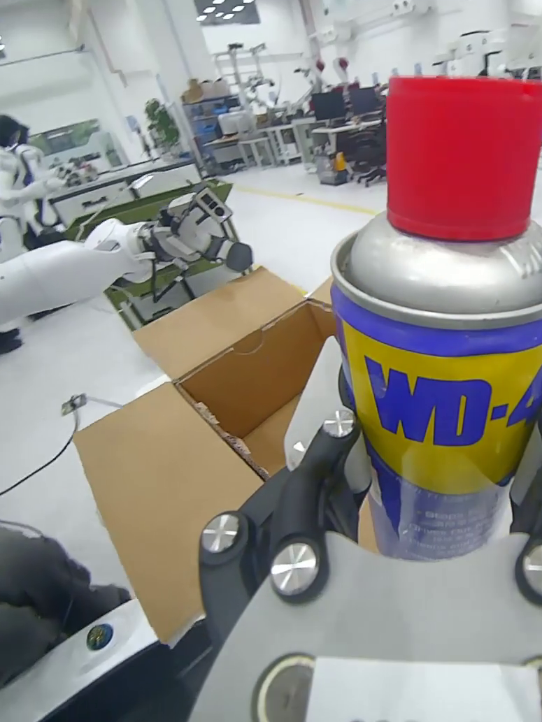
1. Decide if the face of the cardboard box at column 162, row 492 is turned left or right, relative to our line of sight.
Left.
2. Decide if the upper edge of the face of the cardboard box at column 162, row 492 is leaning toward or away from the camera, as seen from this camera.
Away.
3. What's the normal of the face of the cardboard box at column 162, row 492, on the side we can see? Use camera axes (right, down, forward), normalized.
x=-0.29, y=-0.79, z=-0.54
